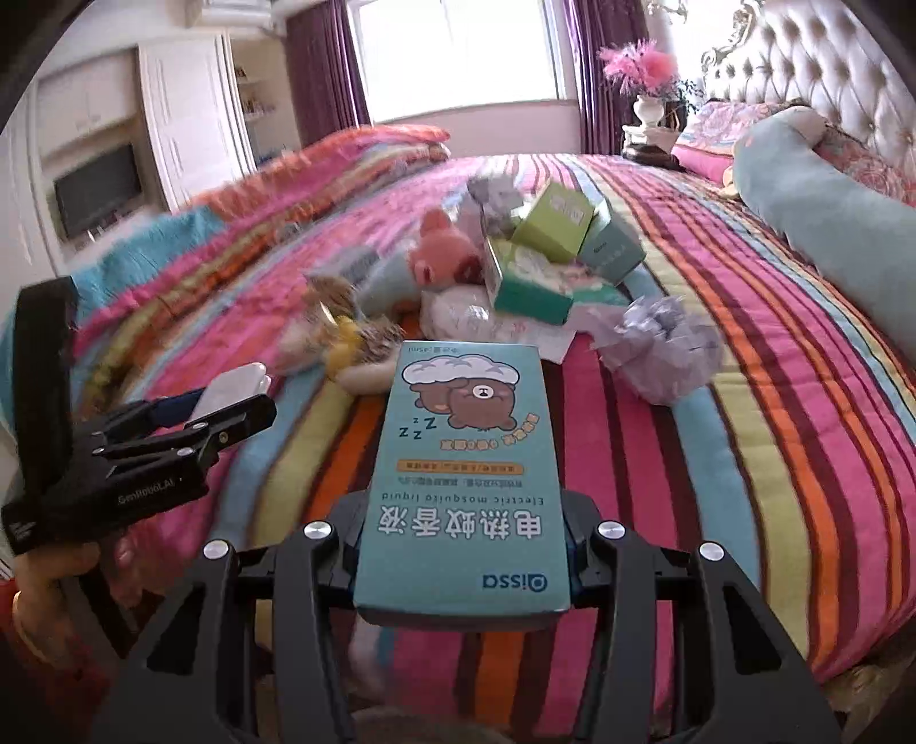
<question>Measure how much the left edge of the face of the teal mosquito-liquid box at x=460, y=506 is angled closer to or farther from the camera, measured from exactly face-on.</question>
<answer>1° farther.</answer>
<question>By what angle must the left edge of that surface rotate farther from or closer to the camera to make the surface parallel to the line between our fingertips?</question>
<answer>0°.</answer>
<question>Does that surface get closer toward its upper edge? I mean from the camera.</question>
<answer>Nope.</answer>
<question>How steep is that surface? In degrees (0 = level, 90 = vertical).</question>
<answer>7°.</answer>
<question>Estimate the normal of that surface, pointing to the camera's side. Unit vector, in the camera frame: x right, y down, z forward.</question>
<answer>[-0.02, -0.74, -0.68]</answer>
